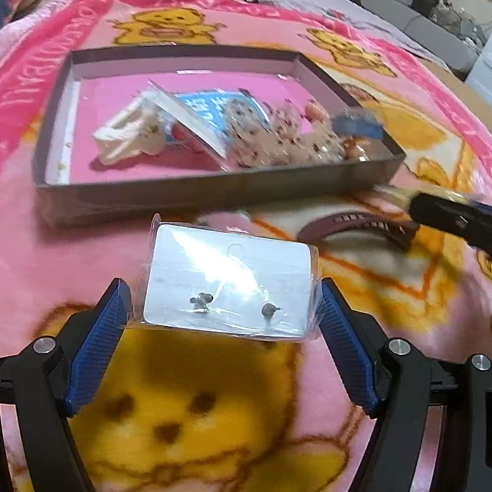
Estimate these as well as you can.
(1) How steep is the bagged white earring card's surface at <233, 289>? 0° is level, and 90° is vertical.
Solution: 11°
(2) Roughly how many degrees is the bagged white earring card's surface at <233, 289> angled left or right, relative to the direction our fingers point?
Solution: 6° right
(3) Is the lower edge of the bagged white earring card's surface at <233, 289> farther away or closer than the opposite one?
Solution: closer
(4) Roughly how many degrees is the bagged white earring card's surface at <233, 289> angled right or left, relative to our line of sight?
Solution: 8° right
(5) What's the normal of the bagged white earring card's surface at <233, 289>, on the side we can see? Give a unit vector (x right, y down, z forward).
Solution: (0.16, -0.39, -0.91)
